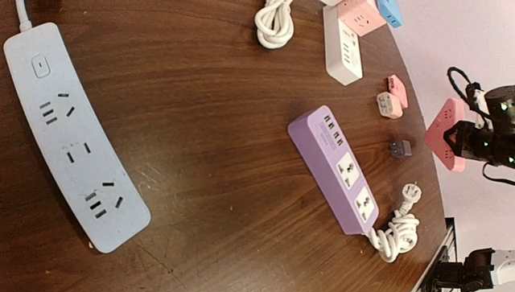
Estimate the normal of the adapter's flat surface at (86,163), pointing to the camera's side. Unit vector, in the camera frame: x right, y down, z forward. (0.58, -0.26, -0.77)
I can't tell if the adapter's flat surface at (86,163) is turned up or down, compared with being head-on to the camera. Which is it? Up.
